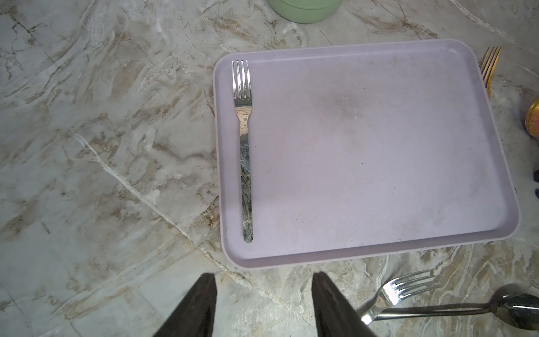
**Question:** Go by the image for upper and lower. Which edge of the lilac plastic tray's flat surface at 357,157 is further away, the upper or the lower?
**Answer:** upper

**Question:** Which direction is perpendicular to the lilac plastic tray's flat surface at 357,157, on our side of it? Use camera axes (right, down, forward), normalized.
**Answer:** x=0.05, y=-0.18, z=-0.98

